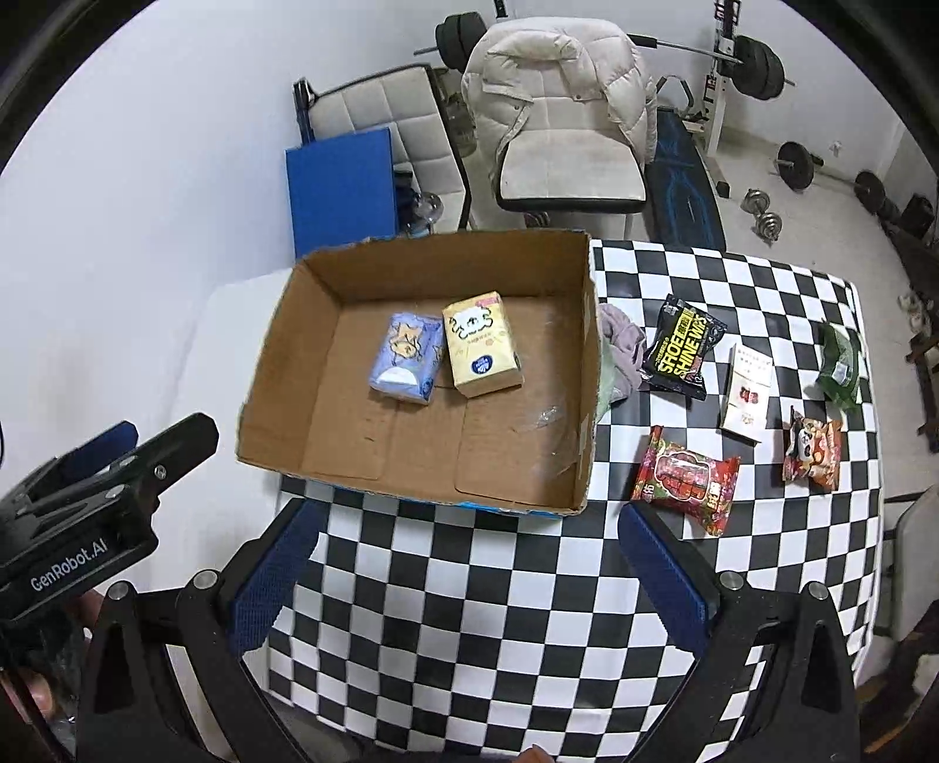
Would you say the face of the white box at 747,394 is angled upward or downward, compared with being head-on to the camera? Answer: up
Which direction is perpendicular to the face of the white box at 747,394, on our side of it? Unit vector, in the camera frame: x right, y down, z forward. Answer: x=-0.24, y=-0.34, z=-0.91
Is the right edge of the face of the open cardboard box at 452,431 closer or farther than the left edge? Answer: closer
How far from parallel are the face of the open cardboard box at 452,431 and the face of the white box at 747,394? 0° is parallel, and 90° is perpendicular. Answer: 1 degree
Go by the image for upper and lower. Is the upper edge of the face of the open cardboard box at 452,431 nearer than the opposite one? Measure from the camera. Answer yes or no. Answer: no
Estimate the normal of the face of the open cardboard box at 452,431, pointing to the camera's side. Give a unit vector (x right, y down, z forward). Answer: x=-0.23, y=-0.34, z=-0.91
